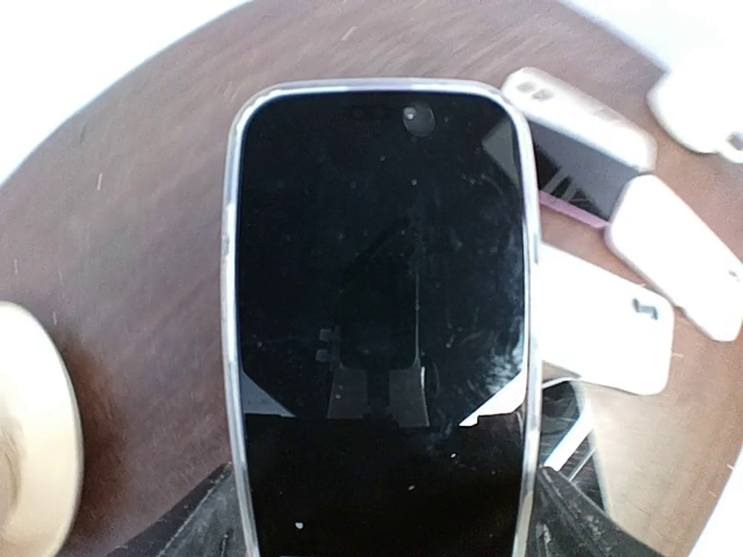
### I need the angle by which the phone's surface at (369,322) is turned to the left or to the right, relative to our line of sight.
left by 1 deg

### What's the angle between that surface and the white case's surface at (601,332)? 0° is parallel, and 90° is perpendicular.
17 deg

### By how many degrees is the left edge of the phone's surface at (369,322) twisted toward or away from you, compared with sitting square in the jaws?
toward by 1 deg

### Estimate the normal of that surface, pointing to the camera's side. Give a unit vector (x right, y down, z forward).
x=-0.02, y=-0.06, z=-1.00

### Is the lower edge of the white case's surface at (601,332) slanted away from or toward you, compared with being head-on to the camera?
toward

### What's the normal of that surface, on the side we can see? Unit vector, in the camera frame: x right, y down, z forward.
x=0.00, y=-0.36, z=-0.93

